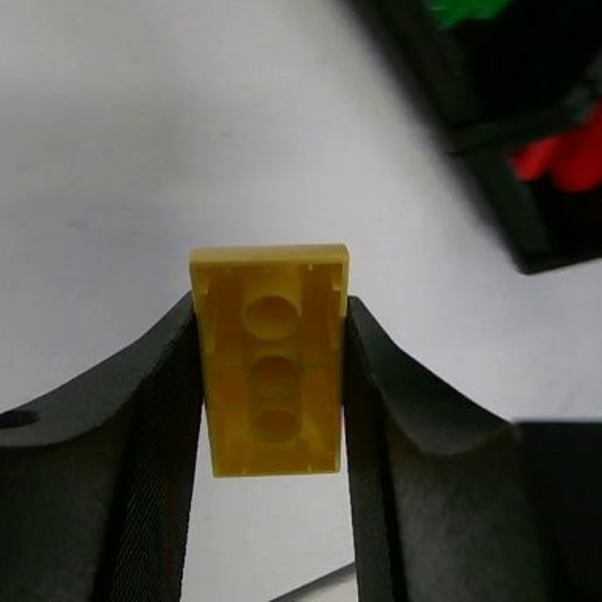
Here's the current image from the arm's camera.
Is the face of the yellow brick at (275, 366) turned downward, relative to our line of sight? Yes
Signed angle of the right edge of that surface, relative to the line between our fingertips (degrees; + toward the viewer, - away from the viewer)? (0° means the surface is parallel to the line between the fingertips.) -4
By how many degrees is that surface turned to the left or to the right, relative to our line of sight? 2 degrees right
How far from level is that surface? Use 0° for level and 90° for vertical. 33 degrees
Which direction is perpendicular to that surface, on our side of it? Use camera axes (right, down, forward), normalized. (0.06, 0.53, -0.85)
